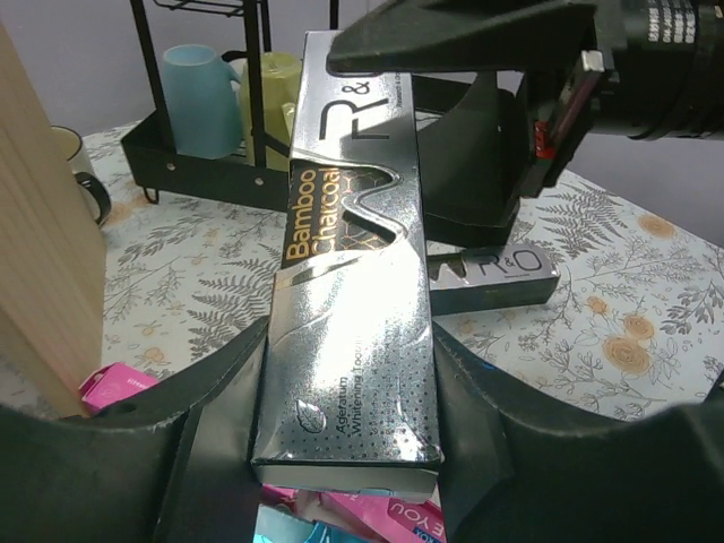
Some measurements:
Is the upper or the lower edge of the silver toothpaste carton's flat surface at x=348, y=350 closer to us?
lower
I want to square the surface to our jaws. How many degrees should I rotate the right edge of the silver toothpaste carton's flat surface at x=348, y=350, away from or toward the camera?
turn it away from the camera by 3 deg
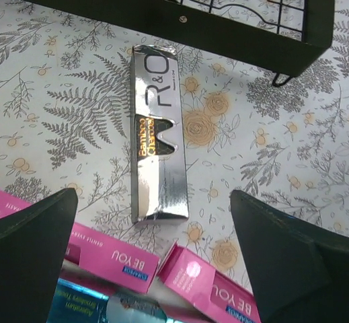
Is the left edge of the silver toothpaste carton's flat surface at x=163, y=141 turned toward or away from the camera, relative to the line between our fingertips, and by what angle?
toward by 8 deg
